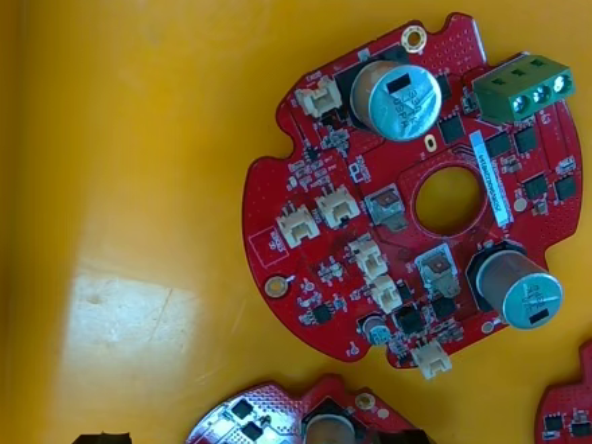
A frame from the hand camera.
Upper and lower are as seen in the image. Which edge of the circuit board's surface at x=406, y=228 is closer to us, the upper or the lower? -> Upper.
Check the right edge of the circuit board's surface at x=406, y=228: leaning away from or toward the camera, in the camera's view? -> Away.
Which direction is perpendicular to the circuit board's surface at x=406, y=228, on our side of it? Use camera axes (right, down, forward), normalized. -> x=0.20, y=0.36, z=-0.91
